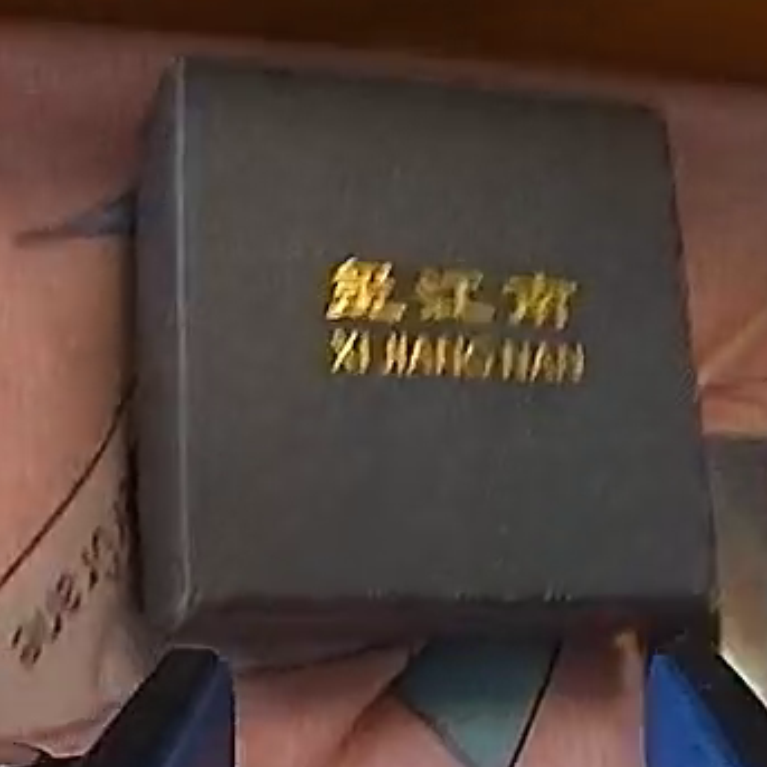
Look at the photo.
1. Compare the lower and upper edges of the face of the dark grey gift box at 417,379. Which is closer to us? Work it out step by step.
Normal (right, down, forward): [0.33, -0.27, -0.90]
Result: lower
